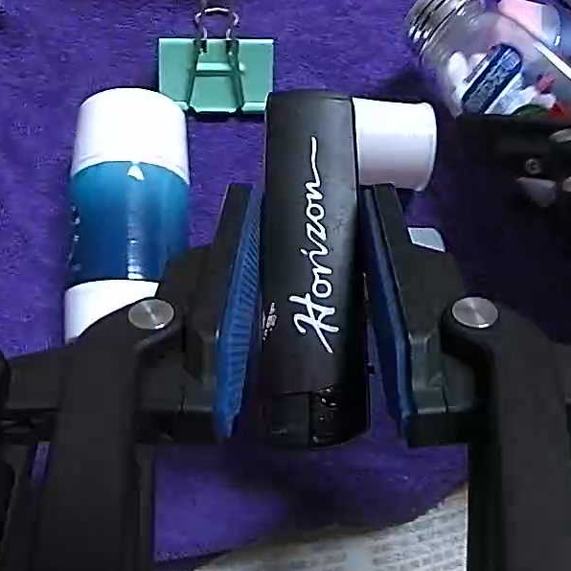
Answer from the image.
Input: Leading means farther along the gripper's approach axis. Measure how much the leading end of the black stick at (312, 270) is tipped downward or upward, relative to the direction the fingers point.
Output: Up by 34 degrees.
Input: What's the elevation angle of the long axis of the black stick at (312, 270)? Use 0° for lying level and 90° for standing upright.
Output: 2 degrees.
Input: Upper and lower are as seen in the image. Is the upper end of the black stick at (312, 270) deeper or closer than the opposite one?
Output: Deeper.
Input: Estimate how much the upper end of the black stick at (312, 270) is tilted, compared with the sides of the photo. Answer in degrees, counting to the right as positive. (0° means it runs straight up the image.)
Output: 0
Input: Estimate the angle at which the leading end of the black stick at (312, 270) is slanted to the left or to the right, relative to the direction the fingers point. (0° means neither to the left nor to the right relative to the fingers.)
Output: 0 degrees.
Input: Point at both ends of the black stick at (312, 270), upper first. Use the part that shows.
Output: (312, 89) and (312, 448)
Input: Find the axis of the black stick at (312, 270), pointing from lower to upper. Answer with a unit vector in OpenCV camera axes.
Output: [0.02, -0.95, 0.31]
